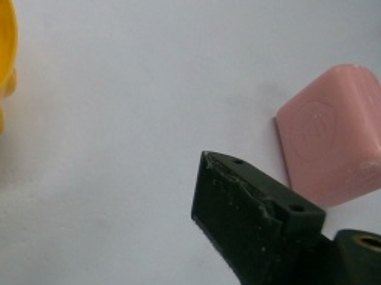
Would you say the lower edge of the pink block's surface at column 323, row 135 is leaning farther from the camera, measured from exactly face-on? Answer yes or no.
no
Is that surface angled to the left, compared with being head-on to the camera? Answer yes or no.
yes
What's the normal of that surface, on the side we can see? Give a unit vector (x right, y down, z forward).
(-0.87, -0.25, -0.42)
